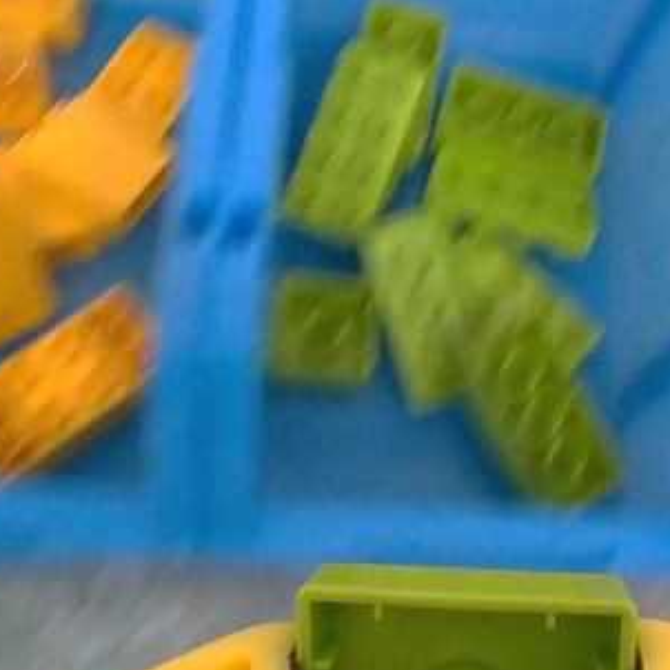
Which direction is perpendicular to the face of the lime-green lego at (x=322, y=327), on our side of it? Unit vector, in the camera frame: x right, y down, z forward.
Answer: (0.14, -0.27, -0.95)
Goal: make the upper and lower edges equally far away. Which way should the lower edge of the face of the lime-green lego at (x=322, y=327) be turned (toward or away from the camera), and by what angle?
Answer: turn it away from the camera by 16 degrees
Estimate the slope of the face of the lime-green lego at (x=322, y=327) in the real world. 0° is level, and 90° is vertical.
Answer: 8 degrees
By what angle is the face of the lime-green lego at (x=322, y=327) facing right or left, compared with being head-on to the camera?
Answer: right by 8 degrees
